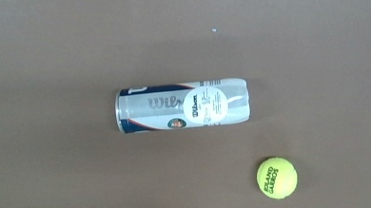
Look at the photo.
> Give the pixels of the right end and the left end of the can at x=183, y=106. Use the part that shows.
x=249, y=99 and x=115, y=113
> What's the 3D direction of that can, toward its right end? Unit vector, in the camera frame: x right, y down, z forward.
[0.99, -0.10, -0.07]
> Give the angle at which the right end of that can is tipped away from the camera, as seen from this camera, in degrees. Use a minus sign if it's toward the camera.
-5
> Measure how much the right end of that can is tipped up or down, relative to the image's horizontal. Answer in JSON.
{"direction": "up", "degrees": 6}
